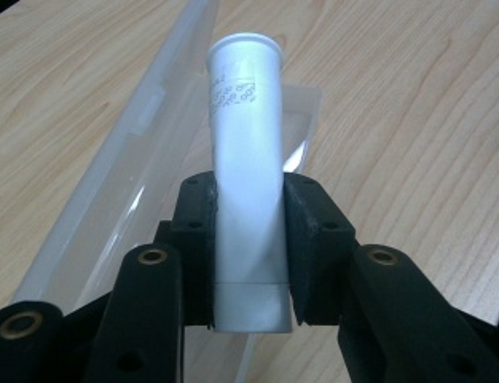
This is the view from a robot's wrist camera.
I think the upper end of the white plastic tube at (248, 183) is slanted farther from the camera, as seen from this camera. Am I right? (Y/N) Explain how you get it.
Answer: Ends: upper (246, 33); lower (250, 331)
Axis, lower to upper (right, down, forward): (-0.01, -0.97, 0.24)
Result: Y
